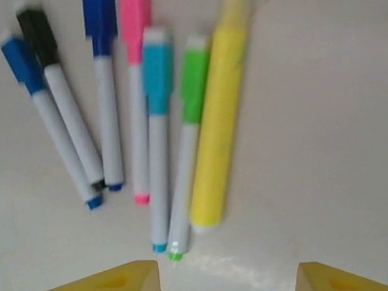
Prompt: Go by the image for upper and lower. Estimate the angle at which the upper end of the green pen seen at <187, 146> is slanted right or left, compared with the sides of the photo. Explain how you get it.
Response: Ends: upper <199, 34>; lower <175, 260>
Result: right by 6 degrees

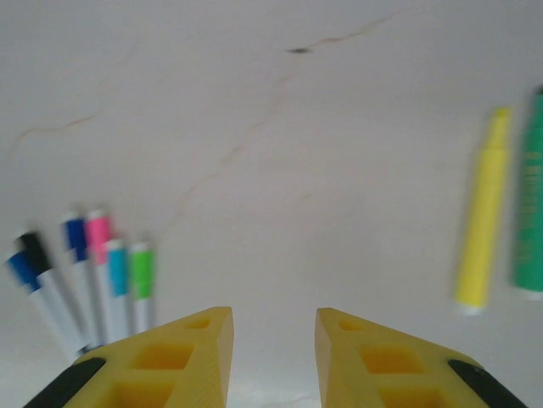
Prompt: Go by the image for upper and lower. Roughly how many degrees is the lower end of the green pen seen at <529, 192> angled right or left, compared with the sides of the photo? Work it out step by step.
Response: Ends: lower <526, 295>; upper <534, 87>
Result: left by 2 degrees

